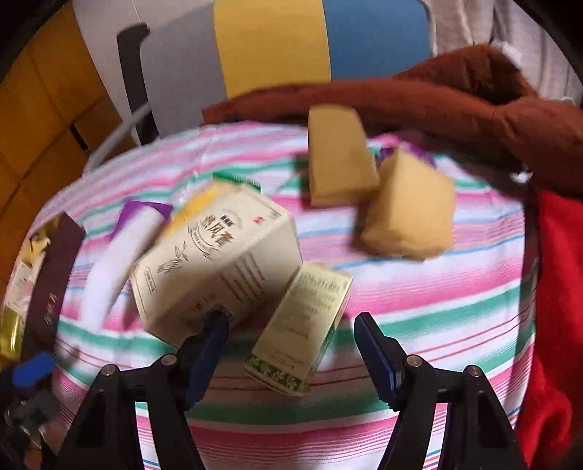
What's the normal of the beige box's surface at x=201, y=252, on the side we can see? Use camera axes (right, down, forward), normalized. [-0.14, -0.58, -0.80]
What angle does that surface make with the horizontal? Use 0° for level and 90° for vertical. 2°
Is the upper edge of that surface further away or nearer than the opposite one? further away
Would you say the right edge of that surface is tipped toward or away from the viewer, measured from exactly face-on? toward
